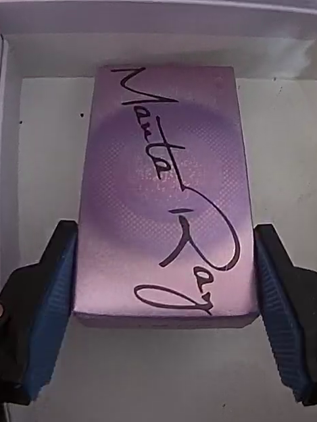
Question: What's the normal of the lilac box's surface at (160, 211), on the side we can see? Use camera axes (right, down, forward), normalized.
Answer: (0.06, -0.42, -0.91)

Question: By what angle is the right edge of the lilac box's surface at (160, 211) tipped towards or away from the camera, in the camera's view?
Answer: 4° away from the camera

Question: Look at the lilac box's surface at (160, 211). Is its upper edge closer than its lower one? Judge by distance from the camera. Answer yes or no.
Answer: No

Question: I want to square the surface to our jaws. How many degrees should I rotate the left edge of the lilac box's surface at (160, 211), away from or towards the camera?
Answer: Turn it 3° away from the camera

